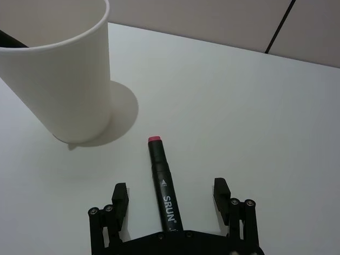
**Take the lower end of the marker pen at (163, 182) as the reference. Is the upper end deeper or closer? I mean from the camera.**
Deeper

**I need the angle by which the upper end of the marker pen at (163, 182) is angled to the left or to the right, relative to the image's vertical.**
To the left by 11 degrees

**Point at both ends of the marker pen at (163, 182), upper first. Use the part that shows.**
(153, 136) and (173, 232)

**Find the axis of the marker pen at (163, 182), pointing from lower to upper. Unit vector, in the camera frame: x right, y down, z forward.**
x=-0.21, y=-0.80, z=0.56

